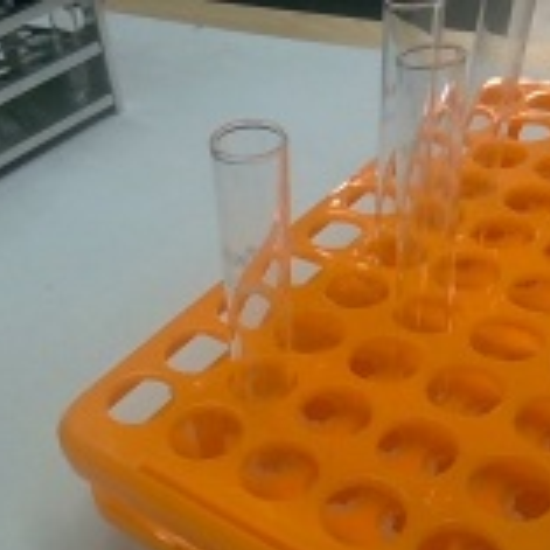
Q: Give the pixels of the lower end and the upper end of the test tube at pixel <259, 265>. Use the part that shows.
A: <269, 399> and <248, 122>
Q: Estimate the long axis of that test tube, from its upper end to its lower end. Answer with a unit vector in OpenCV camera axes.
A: x=0.05, y=0.77, z=0.64
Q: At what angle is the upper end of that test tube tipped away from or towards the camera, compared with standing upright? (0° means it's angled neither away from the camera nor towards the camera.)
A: 6° towards the camera
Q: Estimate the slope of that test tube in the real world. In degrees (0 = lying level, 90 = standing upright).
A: 84°
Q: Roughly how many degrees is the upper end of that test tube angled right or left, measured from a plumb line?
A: 2° right
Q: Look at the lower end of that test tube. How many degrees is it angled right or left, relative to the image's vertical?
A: 4° right
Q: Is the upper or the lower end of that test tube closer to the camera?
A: the upper end
